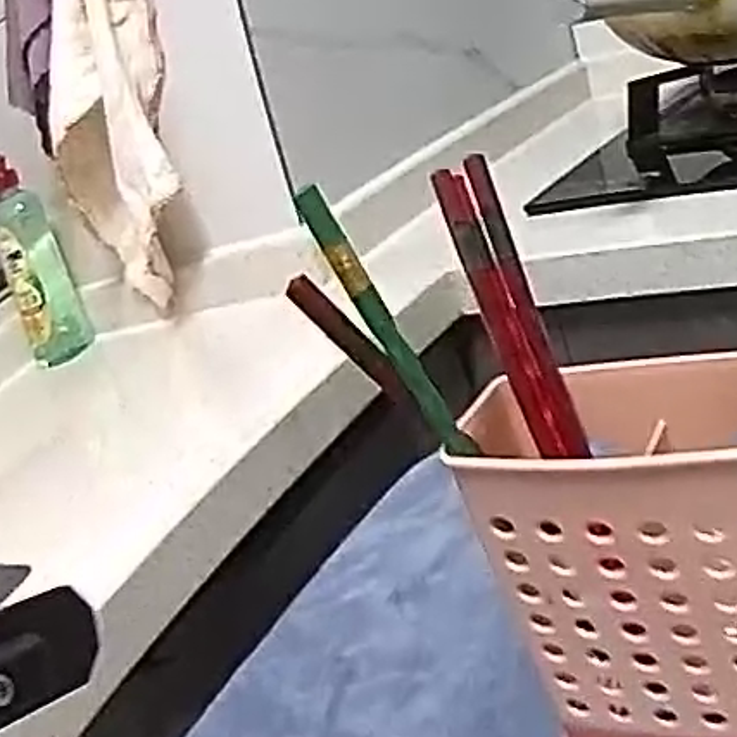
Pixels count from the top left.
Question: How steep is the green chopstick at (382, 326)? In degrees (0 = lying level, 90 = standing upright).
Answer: 74 deg.

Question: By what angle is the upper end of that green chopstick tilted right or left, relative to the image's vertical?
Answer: Left by 31 deg.

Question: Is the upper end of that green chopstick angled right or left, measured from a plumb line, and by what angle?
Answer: Left by 12 deg.

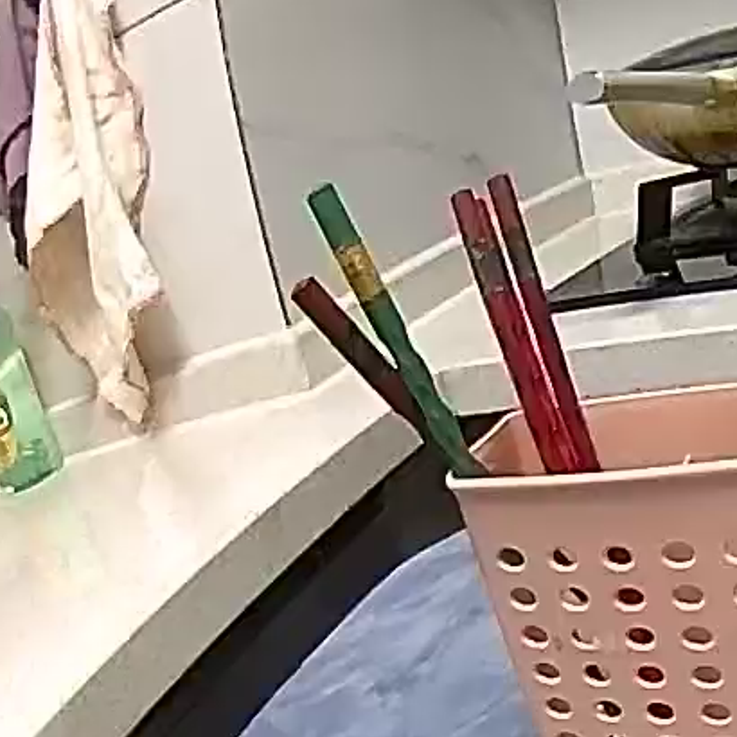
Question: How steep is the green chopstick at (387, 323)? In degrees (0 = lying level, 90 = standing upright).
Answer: 74 deg.

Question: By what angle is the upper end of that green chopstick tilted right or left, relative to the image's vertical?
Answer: Left by 28 deg.

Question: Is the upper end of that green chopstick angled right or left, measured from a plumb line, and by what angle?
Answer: Left by 13 deg.

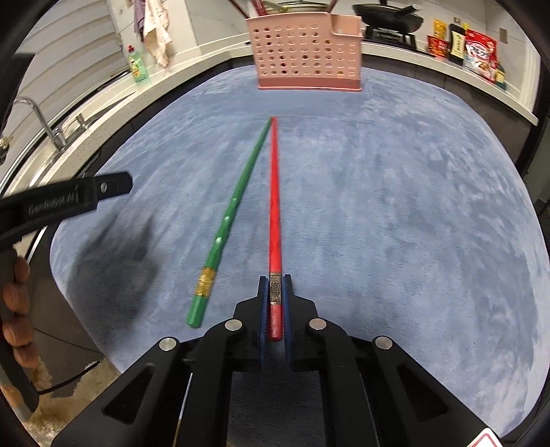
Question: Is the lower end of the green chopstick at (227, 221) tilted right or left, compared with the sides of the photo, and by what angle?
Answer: Left by 21 deg.

